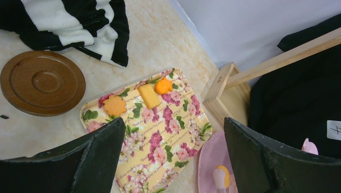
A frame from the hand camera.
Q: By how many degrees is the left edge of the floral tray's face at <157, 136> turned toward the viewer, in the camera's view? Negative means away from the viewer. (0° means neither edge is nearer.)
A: 36
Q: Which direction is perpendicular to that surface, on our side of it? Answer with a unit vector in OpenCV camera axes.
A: [0.63, -0.33, -0.70]
